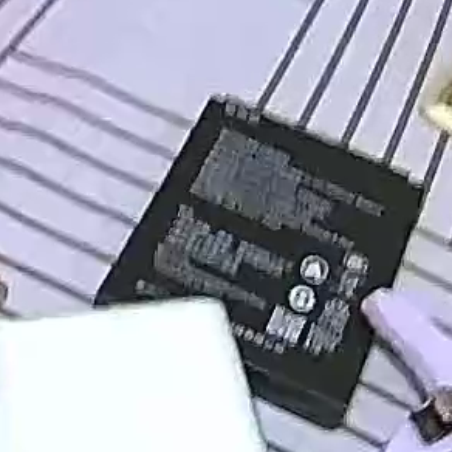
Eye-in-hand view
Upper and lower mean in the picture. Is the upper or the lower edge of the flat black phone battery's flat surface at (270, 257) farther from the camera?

the upper edge

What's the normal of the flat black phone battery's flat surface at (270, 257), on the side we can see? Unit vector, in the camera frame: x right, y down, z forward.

(0.21, -0.63, -0.75)

